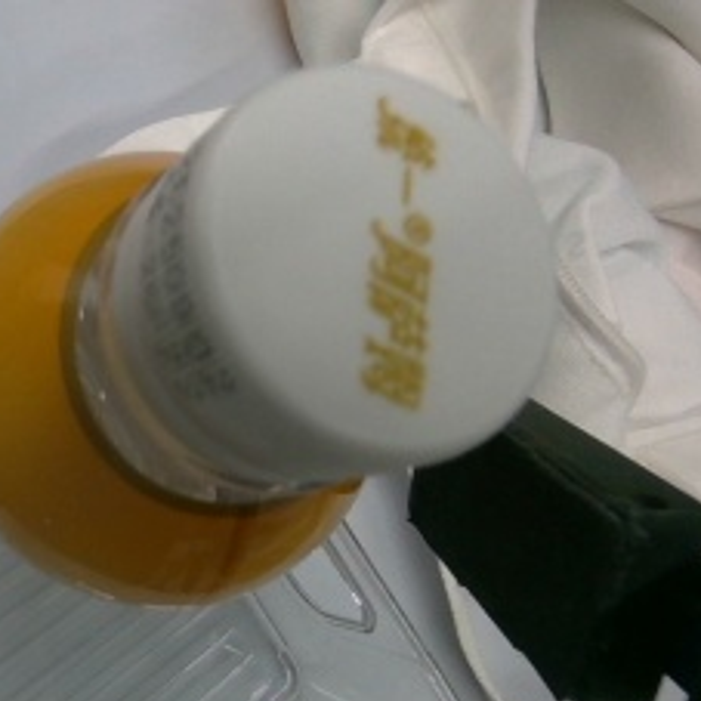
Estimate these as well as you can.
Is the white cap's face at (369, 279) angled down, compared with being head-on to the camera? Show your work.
Normal (right, down, forward): [0.54, -0.16, -0.82]
Result: No.
